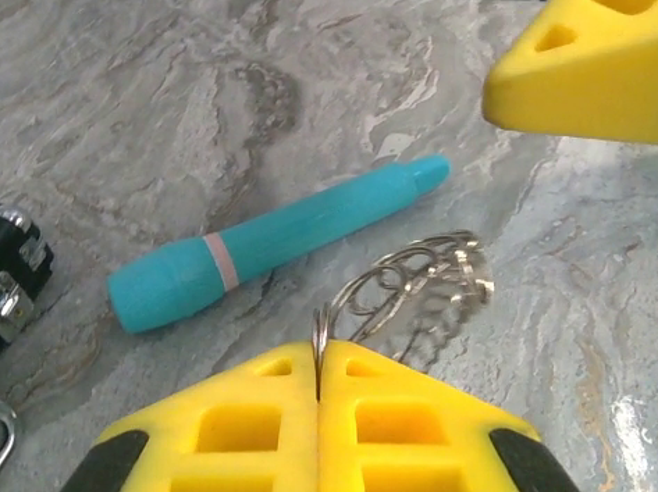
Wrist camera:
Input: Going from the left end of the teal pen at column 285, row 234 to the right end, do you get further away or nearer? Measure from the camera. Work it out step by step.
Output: Ends: right column 448, row 162; left column 114, row 310
Axis, left to right (right, down, forward): [0.86, -0.40, 0.33]
Result: Further away.
